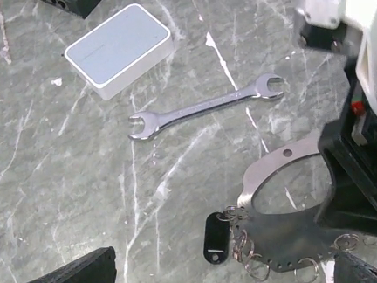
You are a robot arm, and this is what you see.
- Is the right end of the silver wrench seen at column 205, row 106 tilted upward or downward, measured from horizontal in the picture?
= Up.
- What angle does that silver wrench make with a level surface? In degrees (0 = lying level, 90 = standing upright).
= 0°.
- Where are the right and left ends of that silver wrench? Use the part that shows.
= column 283, row 81 and column 127, row 131
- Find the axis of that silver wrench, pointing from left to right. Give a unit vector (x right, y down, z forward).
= x=0.95, y=-0.32, z=0.04
